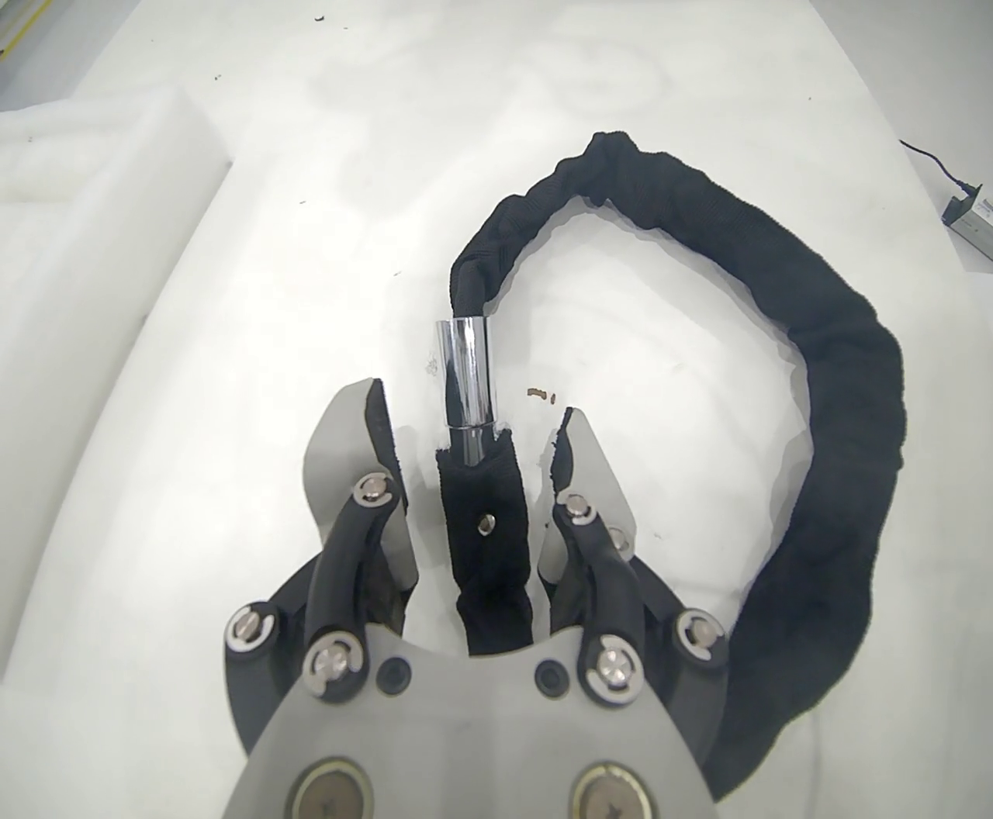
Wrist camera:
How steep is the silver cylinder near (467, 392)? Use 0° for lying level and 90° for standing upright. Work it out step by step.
Ends: upper (461, 317); lower (473, 465)
Axis, lower to upper (right, down, forward): (-0.07, -0.99, -0.08)
Up: (-0.03, -0.32, -0.95)
Result: 24 degrees
